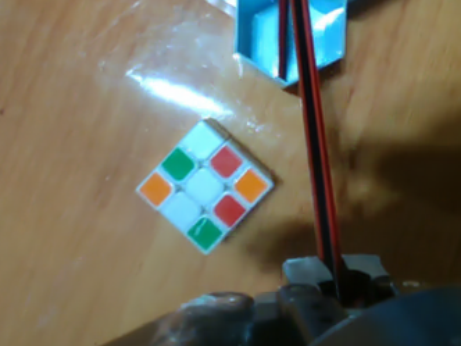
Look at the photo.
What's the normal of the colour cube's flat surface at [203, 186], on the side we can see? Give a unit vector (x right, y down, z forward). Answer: [-0.04, 0.11, -0.99]
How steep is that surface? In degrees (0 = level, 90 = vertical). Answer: 0°.
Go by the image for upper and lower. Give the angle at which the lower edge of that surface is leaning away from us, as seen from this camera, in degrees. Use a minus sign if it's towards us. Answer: 8
